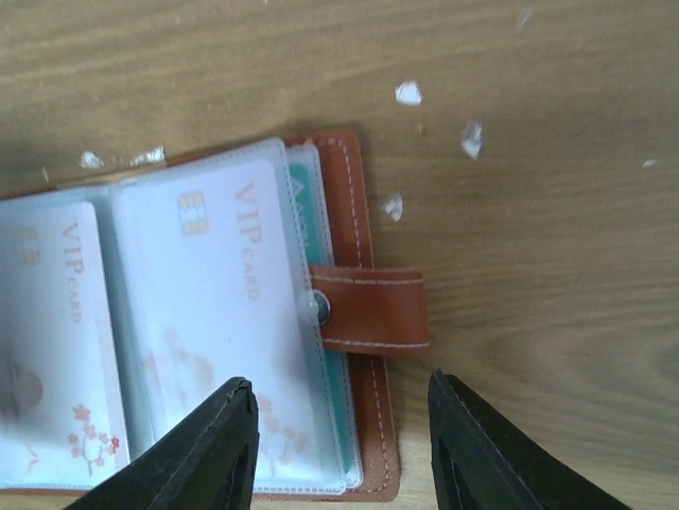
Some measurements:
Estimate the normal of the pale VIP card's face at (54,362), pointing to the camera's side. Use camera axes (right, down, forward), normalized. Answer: (-0.24, 0.05, -0.97)
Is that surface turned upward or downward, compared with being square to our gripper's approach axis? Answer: up
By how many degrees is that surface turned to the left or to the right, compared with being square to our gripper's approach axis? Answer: 14 degrees left
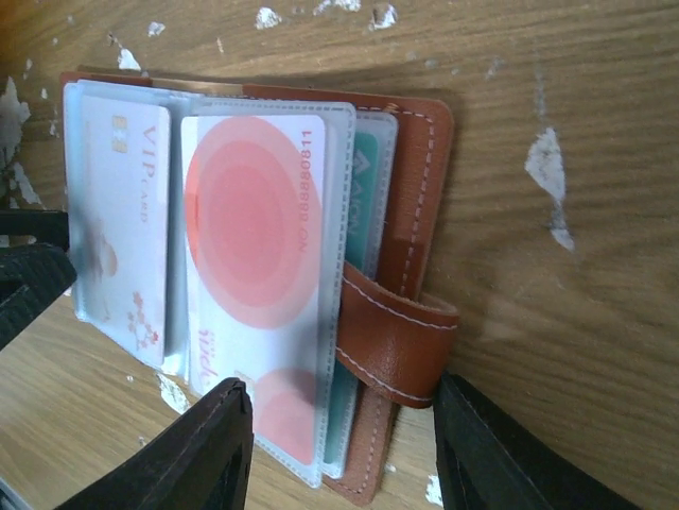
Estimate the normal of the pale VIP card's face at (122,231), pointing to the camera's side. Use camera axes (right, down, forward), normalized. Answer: (-0.57, 0.15, -0.81)
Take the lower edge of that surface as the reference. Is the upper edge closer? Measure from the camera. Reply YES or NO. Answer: YES
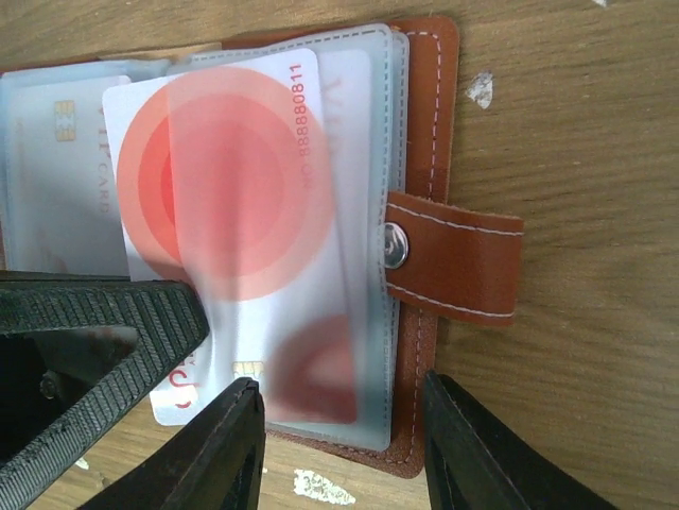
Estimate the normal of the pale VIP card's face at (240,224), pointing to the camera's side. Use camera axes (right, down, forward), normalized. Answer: (-0.30, 0.14, -0.94)
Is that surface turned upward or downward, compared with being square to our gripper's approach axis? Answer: up
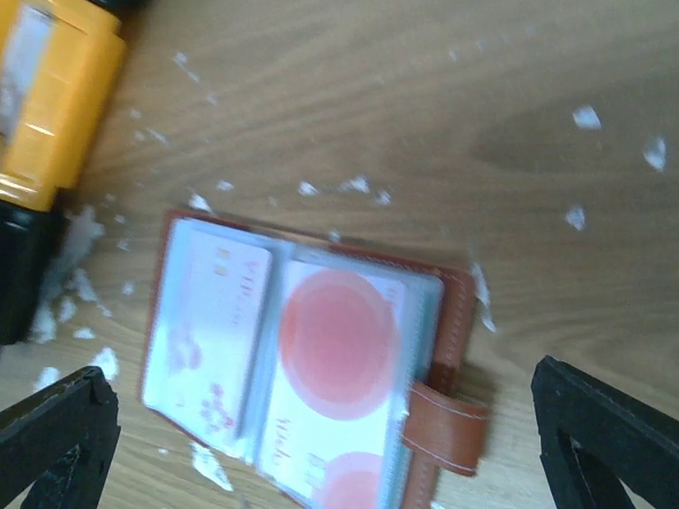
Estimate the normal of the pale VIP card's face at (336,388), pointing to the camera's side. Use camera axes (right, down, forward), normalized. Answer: (-0.59, -0.06, -0.81)
